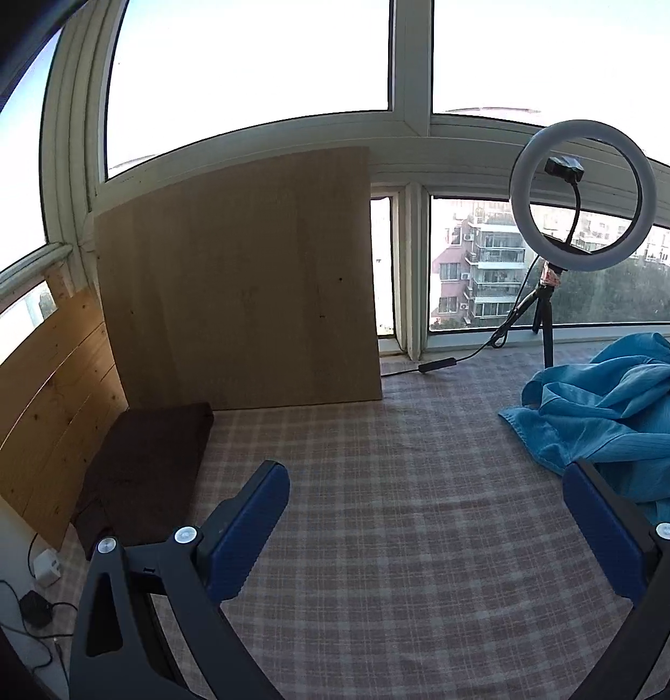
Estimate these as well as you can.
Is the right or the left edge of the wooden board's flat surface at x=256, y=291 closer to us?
The right edge
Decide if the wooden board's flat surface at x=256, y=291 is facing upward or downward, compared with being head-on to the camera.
Downward
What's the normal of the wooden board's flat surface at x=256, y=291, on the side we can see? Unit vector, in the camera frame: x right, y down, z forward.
(-0.09, 0.34, -0.94)
